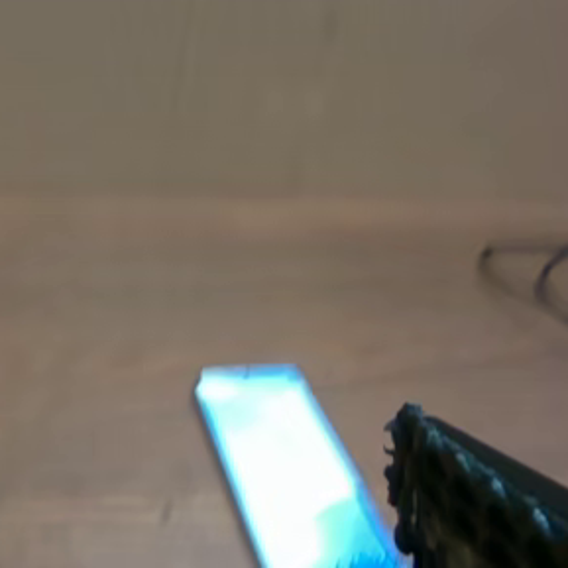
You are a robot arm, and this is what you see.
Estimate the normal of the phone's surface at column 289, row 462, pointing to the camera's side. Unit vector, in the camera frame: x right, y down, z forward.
[0.21, -0.79, -0.57]
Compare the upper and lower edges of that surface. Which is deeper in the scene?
The upper edge.
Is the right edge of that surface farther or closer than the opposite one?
Farther.
